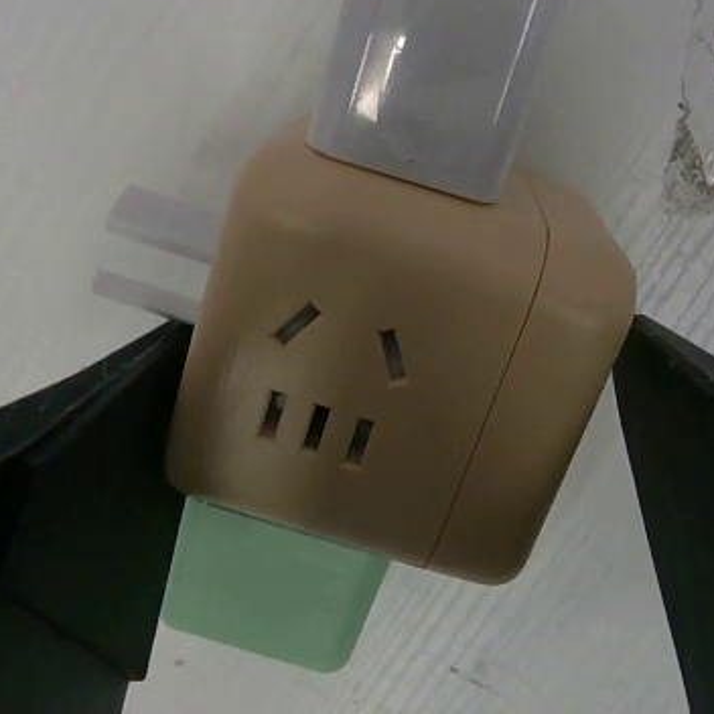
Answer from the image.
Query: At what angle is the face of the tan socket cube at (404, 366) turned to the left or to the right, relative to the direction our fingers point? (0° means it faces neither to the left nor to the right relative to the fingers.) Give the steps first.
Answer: Normal (right, down, forward): [-0.08, 0.36, -0.93]
Fingers: [0.05, -0.85, 0.52]
Result: 0°.
